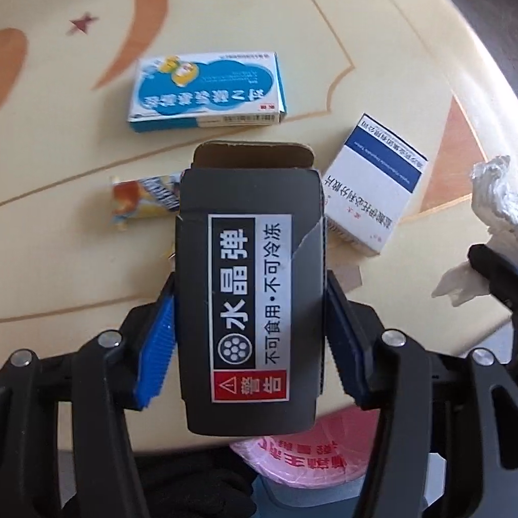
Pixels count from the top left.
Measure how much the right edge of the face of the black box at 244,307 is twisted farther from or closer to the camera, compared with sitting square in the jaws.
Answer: farther by 2 deg
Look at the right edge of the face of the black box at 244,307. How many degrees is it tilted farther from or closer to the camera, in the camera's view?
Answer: farther by 1 deg
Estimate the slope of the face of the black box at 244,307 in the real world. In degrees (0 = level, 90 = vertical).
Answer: 8 deg
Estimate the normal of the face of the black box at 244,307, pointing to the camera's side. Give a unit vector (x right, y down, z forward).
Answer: (0.07, 0.05, -1.00)
